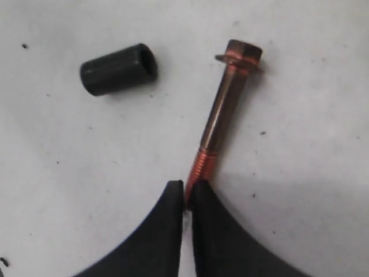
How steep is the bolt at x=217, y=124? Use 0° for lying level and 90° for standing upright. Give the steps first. Ends: upper x=247, y=43; lower x=189, y=202
Axis, lower to upper (right, down, forward): x=0.31, y=-0.91, z=-0.26
Up: x=-0.39, y=0.06, z=-0.92
Result: 3°.
